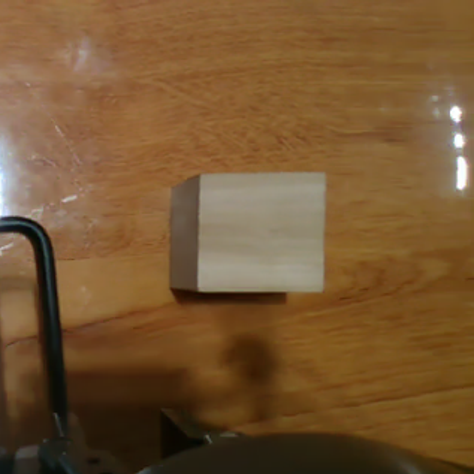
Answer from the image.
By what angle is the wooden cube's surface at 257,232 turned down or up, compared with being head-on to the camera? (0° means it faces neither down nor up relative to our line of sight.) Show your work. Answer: Normal (right, down, forward): [0.33, -0.03, -0.94]
Result: 2° up.
